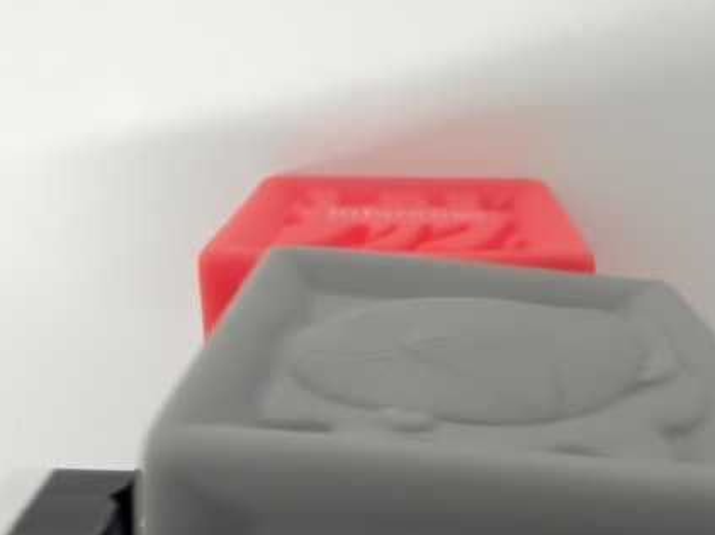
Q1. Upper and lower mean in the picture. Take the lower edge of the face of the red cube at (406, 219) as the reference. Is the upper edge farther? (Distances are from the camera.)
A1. yes

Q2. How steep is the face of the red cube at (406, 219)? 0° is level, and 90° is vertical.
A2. 88°

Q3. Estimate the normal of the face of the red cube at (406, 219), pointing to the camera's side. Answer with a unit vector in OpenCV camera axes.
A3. x=-0.01, y=-0.95, z=-0.31

